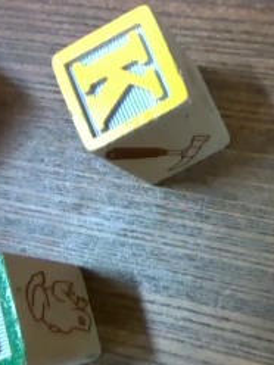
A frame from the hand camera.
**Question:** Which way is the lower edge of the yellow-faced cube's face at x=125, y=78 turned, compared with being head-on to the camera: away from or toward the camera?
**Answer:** toward

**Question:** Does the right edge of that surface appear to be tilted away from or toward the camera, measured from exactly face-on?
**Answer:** toward

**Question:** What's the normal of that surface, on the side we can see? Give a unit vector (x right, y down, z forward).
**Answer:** [-0.49, -0.24, -0.84]

